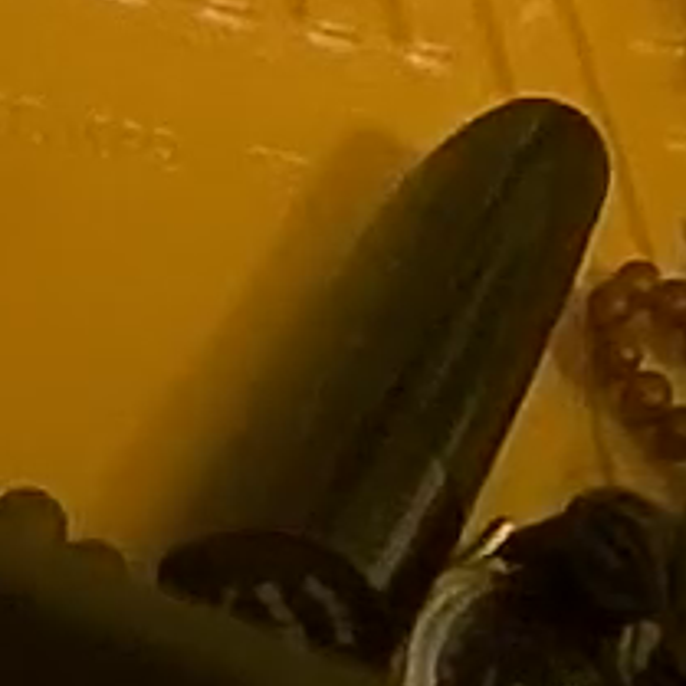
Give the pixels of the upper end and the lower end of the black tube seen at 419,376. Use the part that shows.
544,93 and 278,650
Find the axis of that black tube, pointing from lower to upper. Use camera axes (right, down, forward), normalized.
[0.32, -0.61, 0.72]
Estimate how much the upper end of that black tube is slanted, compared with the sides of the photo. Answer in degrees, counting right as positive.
26
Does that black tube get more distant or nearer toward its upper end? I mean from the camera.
More distant.
